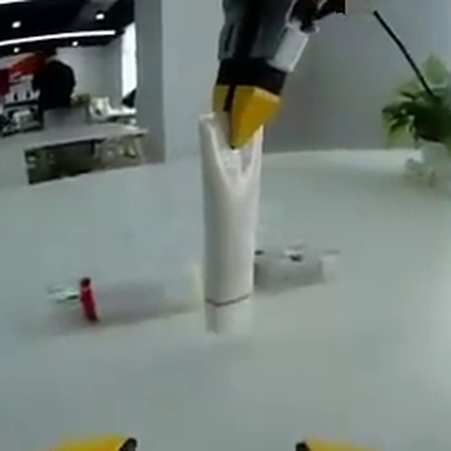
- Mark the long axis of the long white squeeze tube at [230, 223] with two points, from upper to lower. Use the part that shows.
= [230, 113] and [229, 333]
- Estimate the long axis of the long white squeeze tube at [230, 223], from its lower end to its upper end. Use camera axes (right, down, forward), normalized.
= (0.00, -0.94, -0.34)
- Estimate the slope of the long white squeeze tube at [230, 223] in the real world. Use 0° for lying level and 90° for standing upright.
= 90°
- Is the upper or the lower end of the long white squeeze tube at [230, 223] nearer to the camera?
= the upper end
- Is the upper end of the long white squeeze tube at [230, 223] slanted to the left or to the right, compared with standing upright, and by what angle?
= 0°
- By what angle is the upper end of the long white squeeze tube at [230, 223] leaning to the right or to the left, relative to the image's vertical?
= 0°
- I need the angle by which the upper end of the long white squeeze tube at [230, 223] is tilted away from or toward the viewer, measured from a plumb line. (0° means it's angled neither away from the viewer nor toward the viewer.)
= 0°
